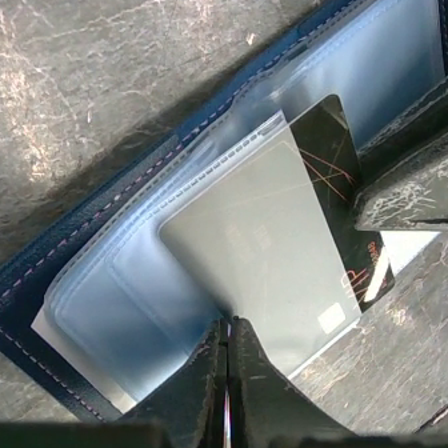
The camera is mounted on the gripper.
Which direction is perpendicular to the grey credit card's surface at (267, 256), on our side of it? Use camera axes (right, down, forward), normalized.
[0.47, 0.41, -0.78]
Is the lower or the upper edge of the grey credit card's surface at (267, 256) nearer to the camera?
upper
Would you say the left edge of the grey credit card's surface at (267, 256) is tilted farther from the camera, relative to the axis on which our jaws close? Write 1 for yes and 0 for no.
0
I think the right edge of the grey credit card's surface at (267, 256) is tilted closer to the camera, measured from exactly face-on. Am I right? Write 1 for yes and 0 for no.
0
